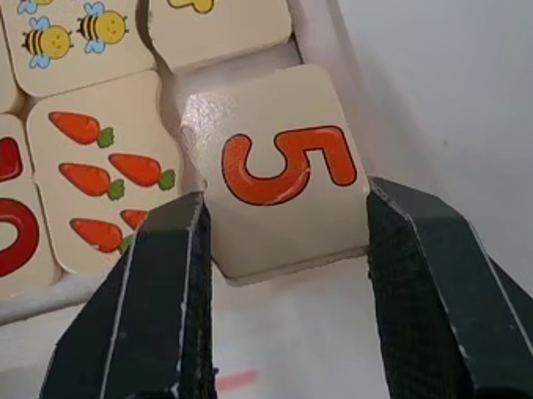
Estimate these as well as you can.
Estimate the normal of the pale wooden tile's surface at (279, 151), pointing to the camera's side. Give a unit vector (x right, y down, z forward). x=-0.04, y=-0.30, z=-0.95
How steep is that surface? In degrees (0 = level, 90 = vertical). 18°
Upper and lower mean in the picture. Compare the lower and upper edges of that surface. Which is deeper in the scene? the upper edge
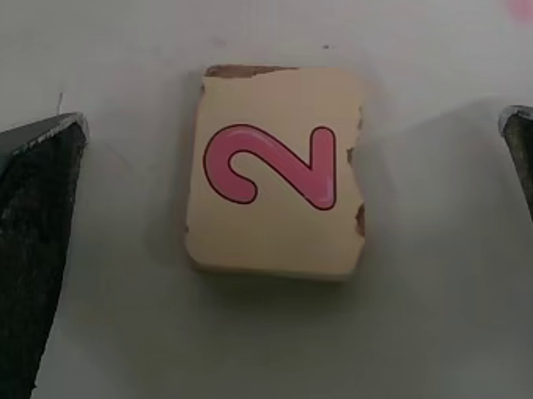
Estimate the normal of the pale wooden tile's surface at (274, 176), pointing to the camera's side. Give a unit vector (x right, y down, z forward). x=0.07, y=-0.33, z=-0.94
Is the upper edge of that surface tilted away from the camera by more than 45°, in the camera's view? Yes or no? no
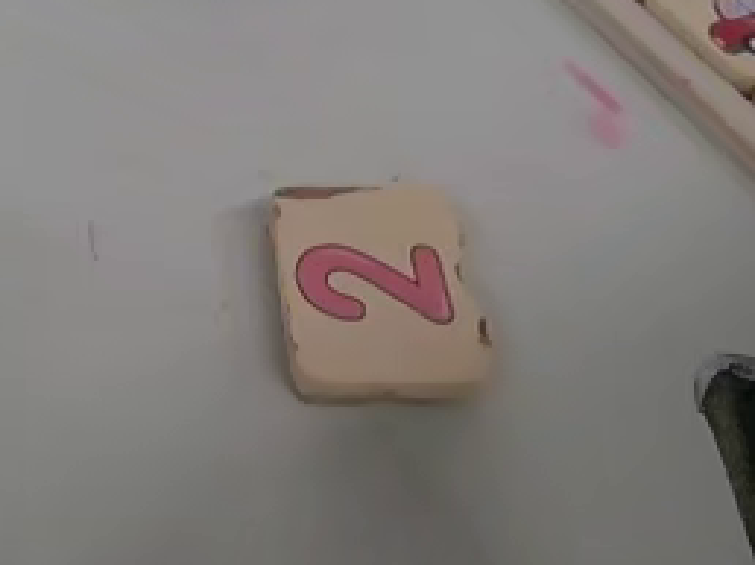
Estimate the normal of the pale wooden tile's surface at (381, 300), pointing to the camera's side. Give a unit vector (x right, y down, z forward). x=0.26, y=-0.65, z=-0.72
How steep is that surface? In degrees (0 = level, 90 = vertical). 1°
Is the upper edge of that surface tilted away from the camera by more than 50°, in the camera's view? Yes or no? no
